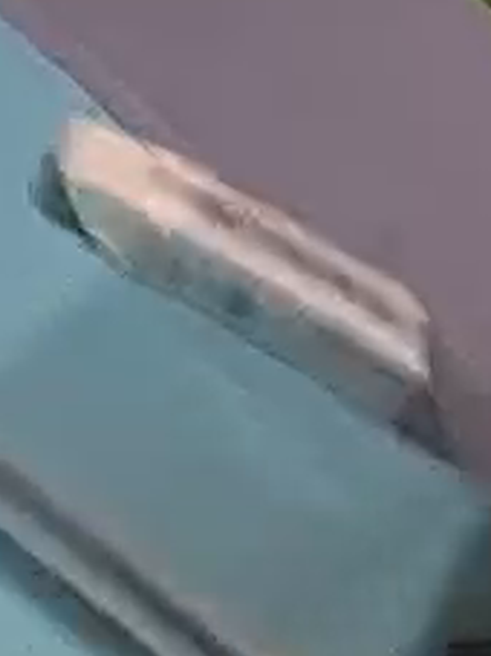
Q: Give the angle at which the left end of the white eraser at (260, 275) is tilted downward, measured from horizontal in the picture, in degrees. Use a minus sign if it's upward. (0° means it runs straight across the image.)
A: -32
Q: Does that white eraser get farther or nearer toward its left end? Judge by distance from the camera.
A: nearer
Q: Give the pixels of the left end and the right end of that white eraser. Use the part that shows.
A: (50, 152) and (462, 408)
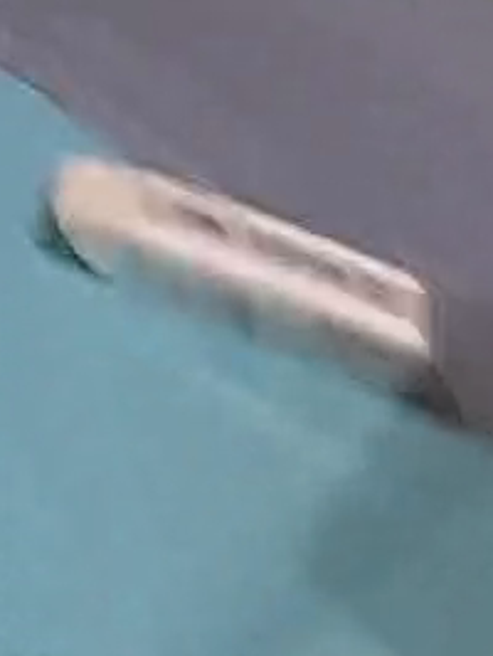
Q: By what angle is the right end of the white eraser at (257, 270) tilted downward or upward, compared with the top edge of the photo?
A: downward by 22°
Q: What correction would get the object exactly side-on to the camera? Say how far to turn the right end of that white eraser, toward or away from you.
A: turn it toward me by 7°
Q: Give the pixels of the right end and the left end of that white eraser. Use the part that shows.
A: (460, 359) and (48, 191)
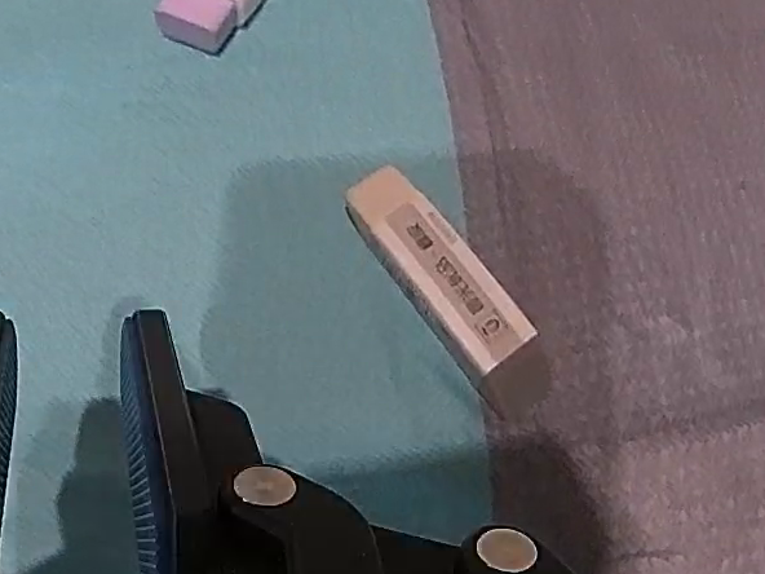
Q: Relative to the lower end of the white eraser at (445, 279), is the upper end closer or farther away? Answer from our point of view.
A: farther away
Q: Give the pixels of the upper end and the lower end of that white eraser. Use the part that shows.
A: (365, 176) and (521, 383)
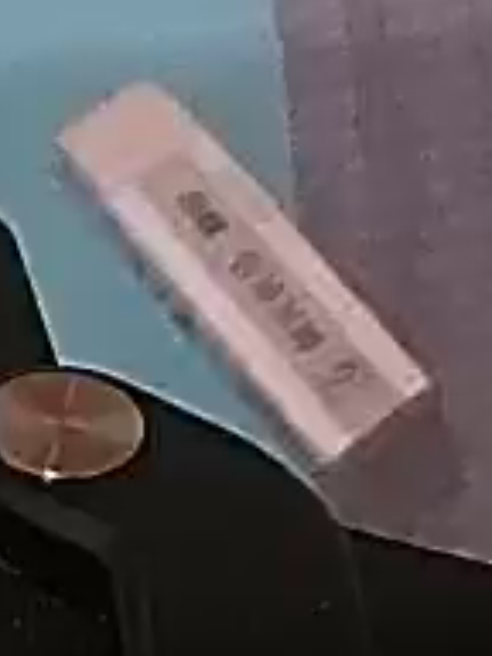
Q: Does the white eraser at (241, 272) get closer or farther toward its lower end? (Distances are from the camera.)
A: closer
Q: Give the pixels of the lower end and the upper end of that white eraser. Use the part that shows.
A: (383, 443) and (98, 99)
